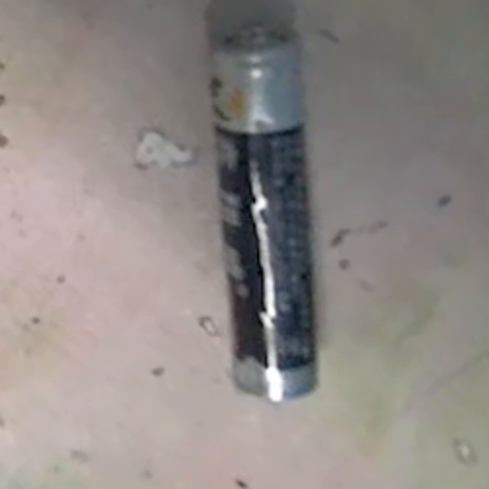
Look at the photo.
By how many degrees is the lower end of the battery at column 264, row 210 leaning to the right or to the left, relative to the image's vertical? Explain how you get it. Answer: Ends: lower column 279, row 400; upper column 250, row 26
Result: to the right by 4°
